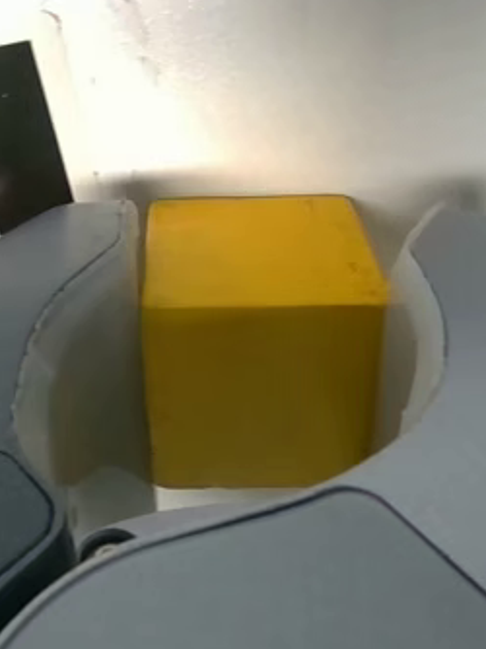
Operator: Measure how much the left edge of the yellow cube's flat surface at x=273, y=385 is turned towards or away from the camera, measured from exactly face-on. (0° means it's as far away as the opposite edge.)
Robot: 6° towards
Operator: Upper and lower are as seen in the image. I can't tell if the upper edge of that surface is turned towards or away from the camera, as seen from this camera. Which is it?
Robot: Towards
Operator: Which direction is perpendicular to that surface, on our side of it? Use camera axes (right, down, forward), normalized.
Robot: (0.05, 0.49, -0.87)
